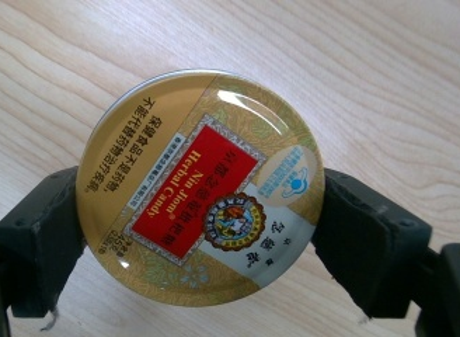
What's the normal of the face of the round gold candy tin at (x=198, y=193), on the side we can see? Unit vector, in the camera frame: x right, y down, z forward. [0.18, 0.22, -0.96]
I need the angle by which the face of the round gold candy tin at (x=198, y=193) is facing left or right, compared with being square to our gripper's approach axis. left by 1°
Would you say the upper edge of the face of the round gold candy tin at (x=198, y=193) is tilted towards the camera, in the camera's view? yep
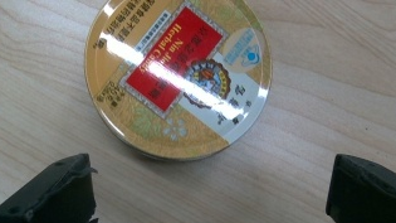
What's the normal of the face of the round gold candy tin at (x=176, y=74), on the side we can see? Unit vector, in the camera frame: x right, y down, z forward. [0.13, -0.16, -0.98]
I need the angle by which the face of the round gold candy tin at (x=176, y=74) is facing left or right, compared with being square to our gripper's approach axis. right by 6°
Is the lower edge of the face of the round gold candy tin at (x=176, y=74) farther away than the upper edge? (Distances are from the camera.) nope
